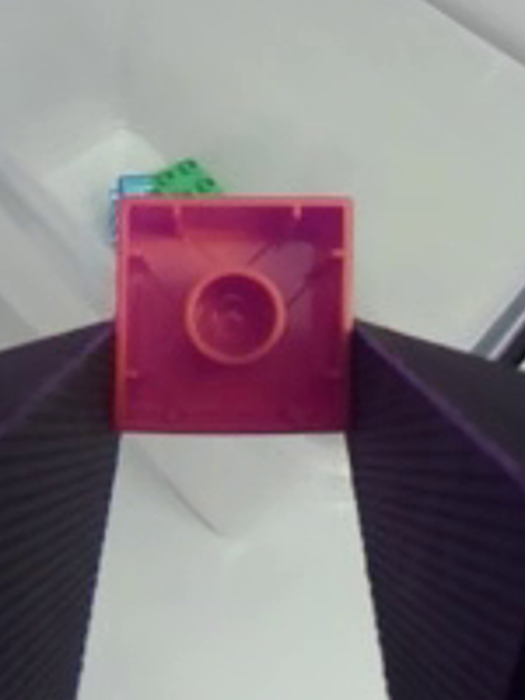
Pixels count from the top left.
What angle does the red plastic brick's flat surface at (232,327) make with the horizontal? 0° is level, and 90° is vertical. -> 30 degrees
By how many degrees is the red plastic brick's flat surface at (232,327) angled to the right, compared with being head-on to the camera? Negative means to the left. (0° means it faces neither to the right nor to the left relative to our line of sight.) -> 0
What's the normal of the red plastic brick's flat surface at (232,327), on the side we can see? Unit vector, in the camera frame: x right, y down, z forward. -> x=0.04, y=0.01, z=-1.00
